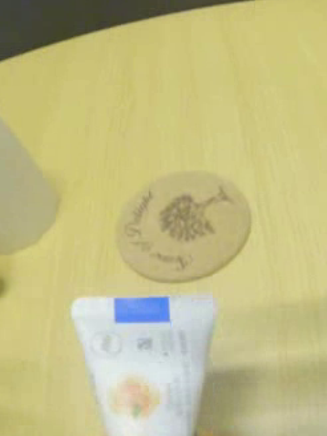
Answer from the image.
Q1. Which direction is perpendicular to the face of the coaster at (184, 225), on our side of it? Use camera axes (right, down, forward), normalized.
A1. [-0.26, -0.57, -0.78]

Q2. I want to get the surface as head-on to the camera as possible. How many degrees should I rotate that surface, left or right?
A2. Turn it right by 15 degrees.

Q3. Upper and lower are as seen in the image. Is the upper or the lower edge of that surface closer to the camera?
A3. Lower.

